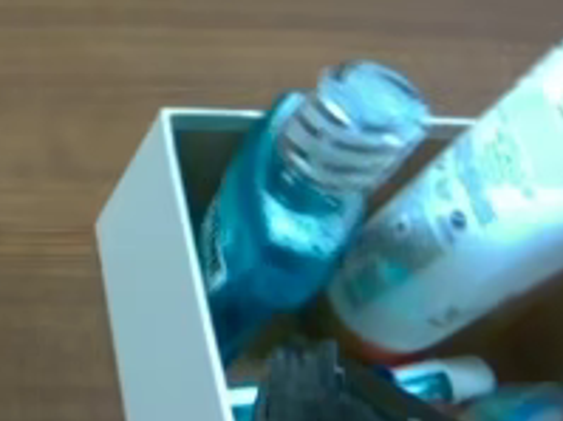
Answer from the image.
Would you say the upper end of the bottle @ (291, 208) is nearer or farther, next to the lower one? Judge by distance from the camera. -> Nearer.
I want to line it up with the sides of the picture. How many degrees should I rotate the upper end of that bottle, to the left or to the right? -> Turn it left by 32°.
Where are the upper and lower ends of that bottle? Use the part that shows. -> (380, 65) and (204, 346)
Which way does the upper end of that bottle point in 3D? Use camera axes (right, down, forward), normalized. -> x=0.42, y=-0.71, z=-0.57
